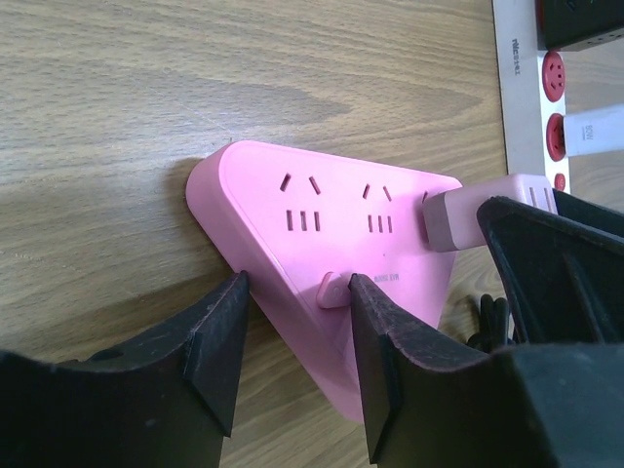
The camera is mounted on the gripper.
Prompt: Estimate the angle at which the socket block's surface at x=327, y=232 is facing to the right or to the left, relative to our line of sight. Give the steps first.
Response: Normal (right, down, forward): [0.60, -0.13, -0.79]
Result: To the right by 40°

